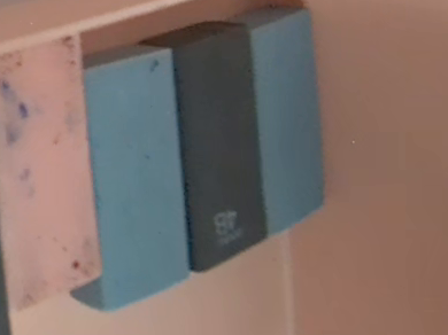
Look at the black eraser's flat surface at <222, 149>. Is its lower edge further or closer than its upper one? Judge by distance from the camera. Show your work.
Normal (right, down, forward): x=0.85, y=0.16, z=-0.50
Result: further
